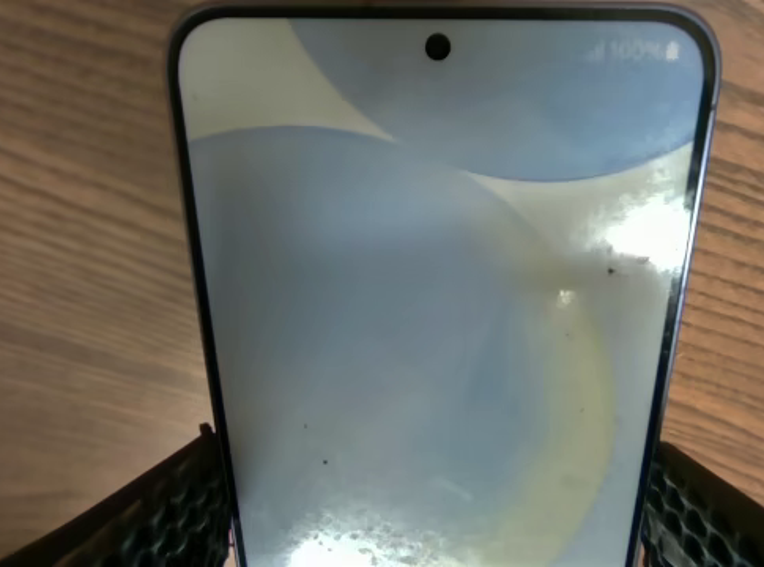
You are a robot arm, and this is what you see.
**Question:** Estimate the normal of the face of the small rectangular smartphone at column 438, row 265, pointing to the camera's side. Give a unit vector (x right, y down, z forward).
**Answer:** x=-0.14, y=0.32, z=-0.94

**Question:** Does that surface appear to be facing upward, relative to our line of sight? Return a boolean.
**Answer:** false

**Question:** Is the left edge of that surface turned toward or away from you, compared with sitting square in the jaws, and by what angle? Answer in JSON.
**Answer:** {"direction": "away", "degrees": 1}

